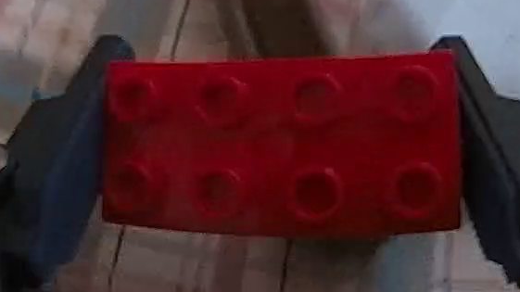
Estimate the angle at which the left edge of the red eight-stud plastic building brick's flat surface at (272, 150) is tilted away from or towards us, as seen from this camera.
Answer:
10° away.
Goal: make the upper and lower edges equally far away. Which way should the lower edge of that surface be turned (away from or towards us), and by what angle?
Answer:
Turn it 4° towards us.
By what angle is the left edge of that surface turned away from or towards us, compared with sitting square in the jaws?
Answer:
10° away.
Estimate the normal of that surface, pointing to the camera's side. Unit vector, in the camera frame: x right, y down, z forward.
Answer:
(-0.20, 0.06, -0.98)
